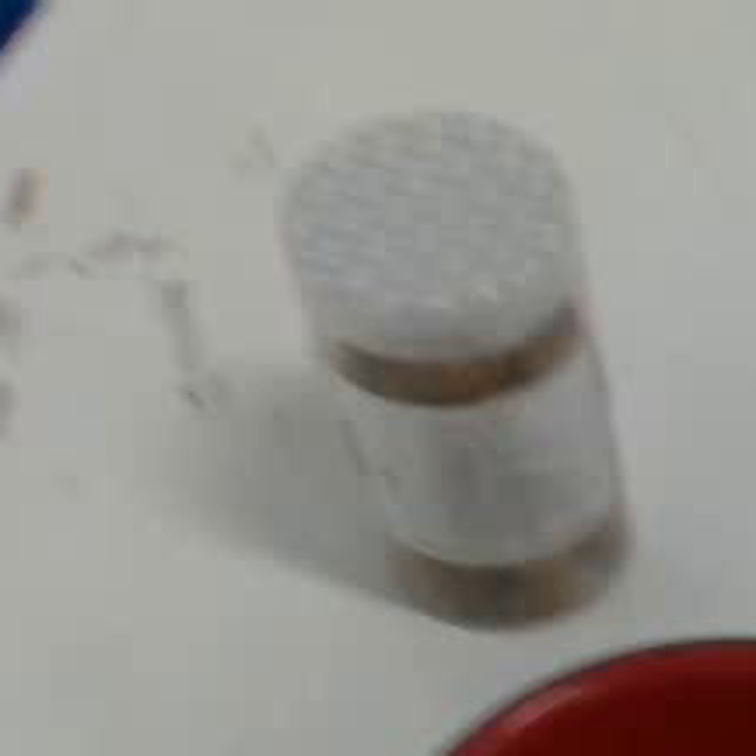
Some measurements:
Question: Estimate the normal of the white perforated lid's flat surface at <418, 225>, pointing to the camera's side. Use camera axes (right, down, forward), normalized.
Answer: x=-0.19, y=-0.67, z=-0.72

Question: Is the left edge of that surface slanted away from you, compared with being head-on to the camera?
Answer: yep

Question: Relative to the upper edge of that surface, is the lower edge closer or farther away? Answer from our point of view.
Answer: closer

